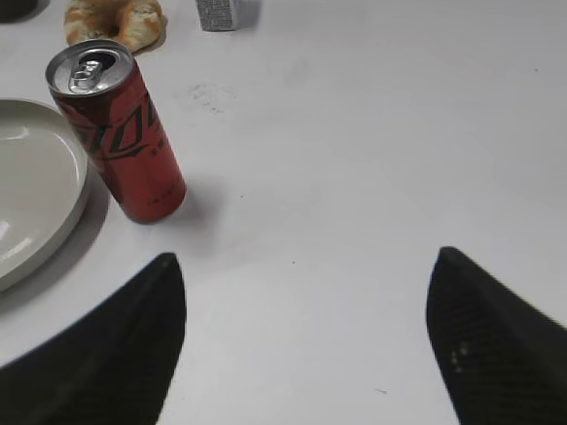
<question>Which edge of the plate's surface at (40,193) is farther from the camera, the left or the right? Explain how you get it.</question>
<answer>Normal (right, down, forward): [-0.15, -0.49, -0.86]
Result: Left</answer>
